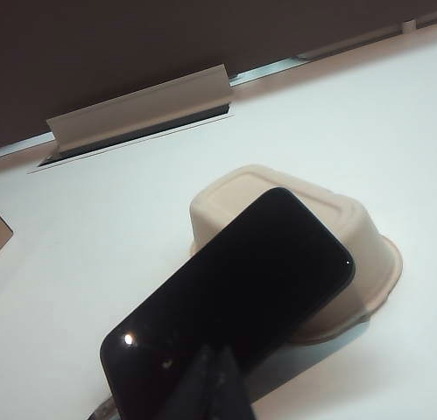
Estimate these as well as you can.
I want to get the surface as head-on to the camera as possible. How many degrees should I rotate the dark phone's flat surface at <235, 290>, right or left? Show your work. Normal (right, down, forward): x=-0.46, y=-0.42, z=-0.78
Result: Turn it right by 27°.
